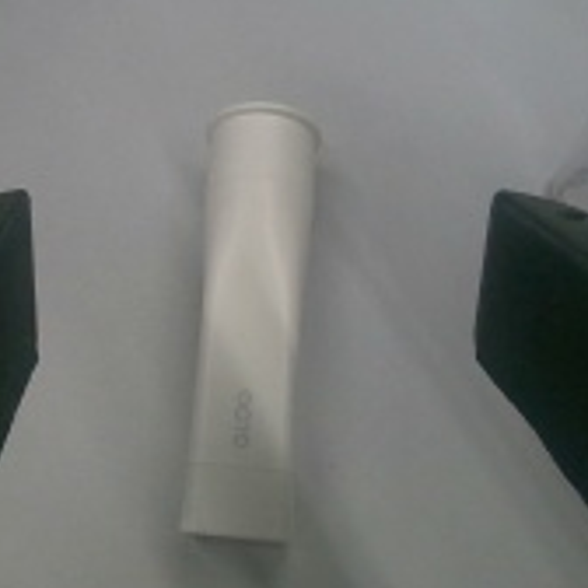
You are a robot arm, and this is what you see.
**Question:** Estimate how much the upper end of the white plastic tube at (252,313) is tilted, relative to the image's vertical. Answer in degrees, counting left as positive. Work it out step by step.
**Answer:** Ends: upper (270,106); lower (232,538)
Result: -5

